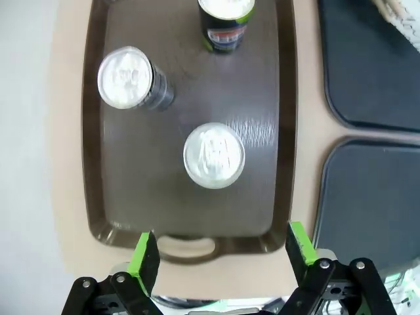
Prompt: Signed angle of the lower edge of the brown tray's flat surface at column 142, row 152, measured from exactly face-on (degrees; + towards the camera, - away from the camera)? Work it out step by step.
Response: Normal (right, down, forward): [-0.02, 0.14, -0.99]
Result: -7

